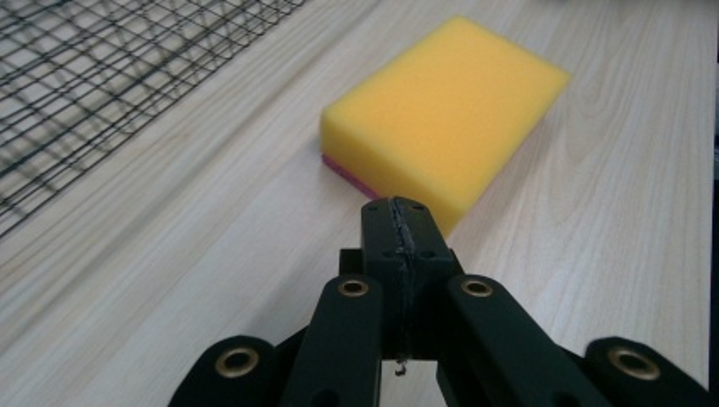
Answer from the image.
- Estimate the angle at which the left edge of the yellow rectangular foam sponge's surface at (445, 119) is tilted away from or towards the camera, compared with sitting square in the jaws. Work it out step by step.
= Normal (right, down, forward): [0.10, -0.51, -0.85]
Line between the fingertips: [1.00, 0.00, 0.00]
Result: 6° towards.
